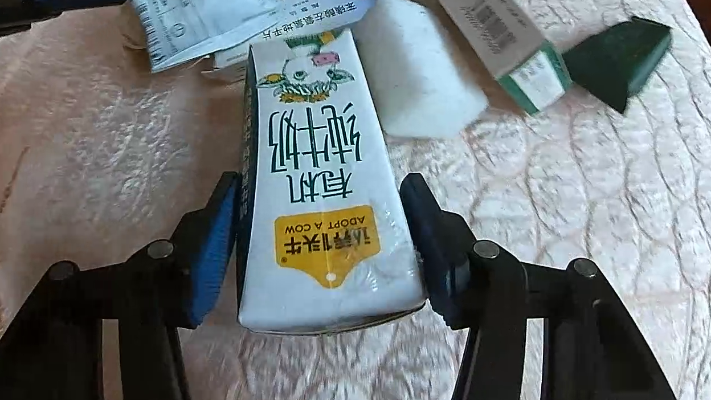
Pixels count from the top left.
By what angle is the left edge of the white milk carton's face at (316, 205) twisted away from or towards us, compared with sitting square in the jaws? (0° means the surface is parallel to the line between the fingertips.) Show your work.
Normal (right, down, forward): (-0.03, -0.48, -0.88)
Line between the fingertips: (0.99, -0.02, 0.11)
Result: 7° away
